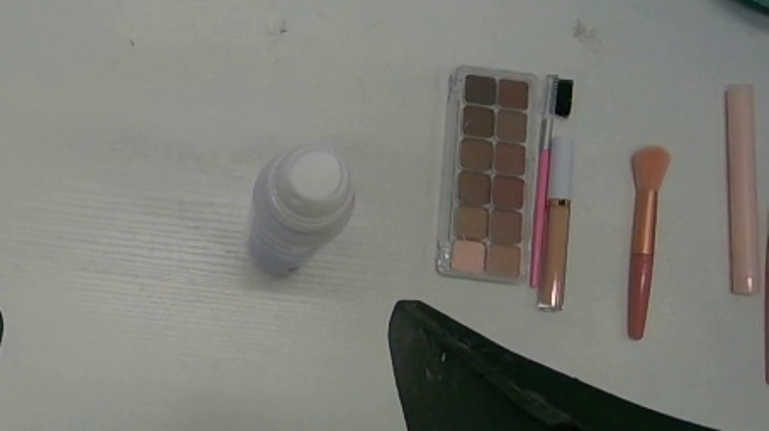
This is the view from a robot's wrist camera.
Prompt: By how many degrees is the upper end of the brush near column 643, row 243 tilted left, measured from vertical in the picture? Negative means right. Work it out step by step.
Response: Ends: upper column 651, row 146; lower column 634, row 338
Result: -5

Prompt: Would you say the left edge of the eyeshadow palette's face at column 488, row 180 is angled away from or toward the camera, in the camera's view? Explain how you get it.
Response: Normal (right, down, forward): [0.23, -0.19, -0.95]
Result: toward

